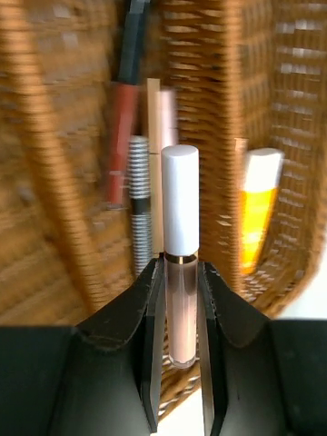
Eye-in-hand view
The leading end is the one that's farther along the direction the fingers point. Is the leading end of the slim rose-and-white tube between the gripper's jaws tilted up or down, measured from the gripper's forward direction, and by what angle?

up by 66 degrees

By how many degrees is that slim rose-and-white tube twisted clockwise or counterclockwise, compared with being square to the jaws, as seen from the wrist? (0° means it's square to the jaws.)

clockwise by 1 degree

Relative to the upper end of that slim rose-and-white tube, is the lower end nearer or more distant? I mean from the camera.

more distant

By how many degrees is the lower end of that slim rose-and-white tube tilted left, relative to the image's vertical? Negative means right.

0

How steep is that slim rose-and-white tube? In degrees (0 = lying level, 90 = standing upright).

7 degrees

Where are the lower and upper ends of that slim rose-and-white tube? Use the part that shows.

(x=182, y=368) and (x=181, y=145)

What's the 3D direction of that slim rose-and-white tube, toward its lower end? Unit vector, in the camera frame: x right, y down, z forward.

x=0.02, y=0.91, z=0.42

